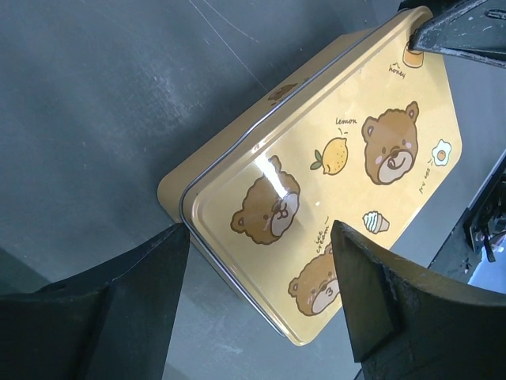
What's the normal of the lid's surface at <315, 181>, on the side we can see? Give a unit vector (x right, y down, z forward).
(0.50, 0.17, -0.85)
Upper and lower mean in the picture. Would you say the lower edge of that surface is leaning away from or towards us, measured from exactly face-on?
away
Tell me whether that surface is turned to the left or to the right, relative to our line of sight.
right
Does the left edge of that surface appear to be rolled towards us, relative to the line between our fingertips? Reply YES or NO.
YES
